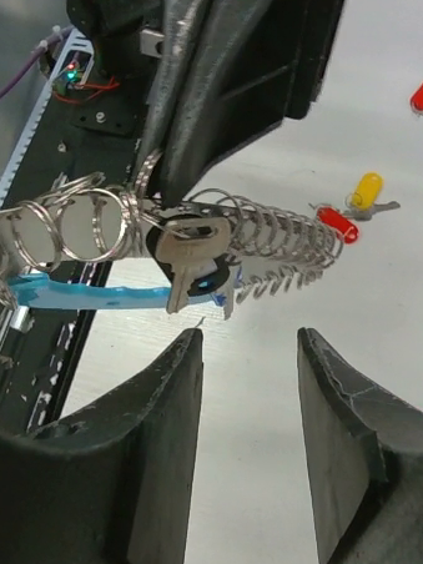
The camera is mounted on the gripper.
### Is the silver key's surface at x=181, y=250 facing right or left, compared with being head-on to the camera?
Right.

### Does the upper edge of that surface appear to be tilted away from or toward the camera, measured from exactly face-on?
Toward the camera.

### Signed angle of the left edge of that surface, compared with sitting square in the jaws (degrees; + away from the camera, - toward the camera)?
-27

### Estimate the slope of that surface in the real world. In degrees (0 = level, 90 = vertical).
73 degrees.

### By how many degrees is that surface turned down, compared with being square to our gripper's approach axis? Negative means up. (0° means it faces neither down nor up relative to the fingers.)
0

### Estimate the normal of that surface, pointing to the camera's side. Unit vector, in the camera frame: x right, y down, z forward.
[0.41, 0.69, -0.60]

